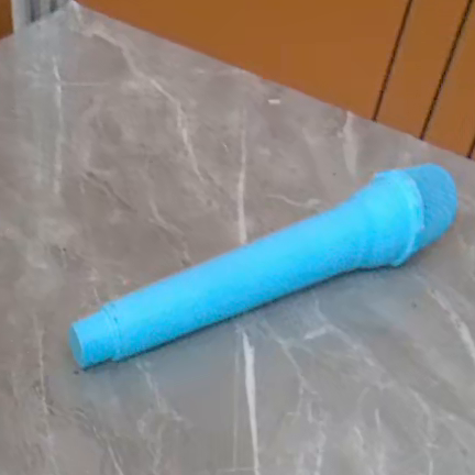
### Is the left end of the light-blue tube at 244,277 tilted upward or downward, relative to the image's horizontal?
Down.

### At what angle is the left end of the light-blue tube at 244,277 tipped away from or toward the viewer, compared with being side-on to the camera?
Toward by 29°.

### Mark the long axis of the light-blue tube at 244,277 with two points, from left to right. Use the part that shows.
72,349 and 455,189

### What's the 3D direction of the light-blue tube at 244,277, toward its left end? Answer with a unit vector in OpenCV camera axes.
(-0.85, 0.26, -0.46)

